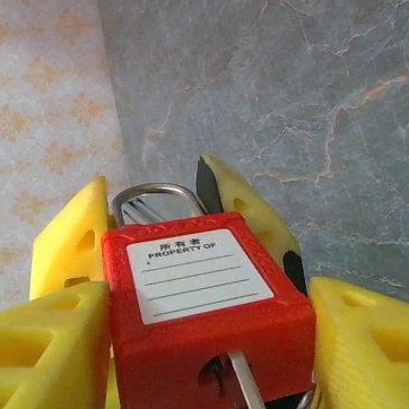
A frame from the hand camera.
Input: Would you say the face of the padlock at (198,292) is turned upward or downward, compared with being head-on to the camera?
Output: up
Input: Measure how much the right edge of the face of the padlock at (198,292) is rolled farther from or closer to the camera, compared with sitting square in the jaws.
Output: closer by 1 degree
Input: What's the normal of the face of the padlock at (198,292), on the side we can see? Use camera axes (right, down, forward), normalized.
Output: x=-0.03, y=-0.85, z=-0.53
